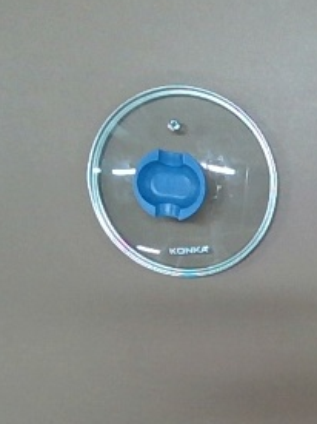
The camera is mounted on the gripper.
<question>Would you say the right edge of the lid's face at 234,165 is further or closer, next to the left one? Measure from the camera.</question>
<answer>closer</answer>
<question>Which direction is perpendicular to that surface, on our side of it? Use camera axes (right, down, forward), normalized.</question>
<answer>(-0.27, 0.08, -0.96)</answer>
